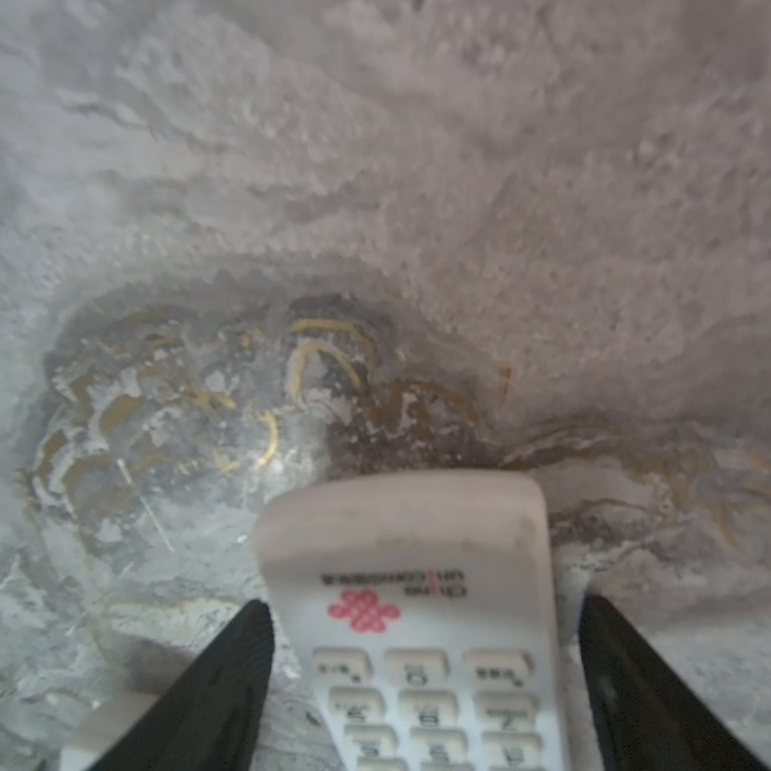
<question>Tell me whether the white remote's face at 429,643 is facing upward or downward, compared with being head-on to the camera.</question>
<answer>downward</answer>
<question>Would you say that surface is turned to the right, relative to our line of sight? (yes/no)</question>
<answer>no</answer>
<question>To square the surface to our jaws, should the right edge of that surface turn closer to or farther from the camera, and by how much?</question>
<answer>turn it 6° farther from the camera</answer>
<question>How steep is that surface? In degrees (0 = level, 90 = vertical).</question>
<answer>4°</answer>
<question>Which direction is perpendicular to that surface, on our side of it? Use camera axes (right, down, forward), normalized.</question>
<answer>[-0.18, 0.44, -0.88]</answer>
